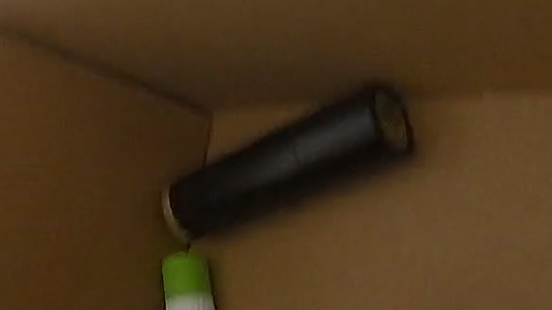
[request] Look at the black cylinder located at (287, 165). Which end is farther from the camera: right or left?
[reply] Left
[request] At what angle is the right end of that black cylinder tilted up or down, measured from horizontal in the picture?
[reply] Up by 25 deg
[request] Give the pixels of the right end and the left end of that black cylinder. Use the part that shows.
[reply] (407, 111) and (167, 221)
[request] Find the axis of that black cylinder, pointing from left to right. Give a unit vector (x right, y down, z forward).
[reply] [0.77, -0.36, -0.53]
